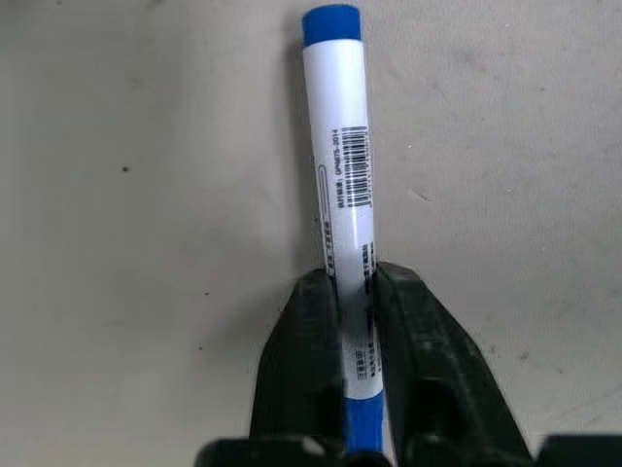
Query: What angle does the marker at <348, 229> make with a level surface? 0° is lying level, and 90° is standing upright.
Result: 3°
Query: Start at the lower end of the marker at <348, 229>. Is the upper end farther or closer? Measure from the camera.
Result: closer
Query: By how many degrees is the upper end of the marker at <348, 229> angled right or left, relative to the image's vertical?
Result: 5° left
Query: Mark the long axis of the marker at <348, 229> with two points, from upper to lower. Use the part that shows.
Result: <326, 5> and <369, 451>
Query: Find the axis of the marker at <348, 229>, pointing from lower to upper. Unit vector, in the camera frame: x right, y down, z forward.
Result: [-0.11, -0.97, -0.22]
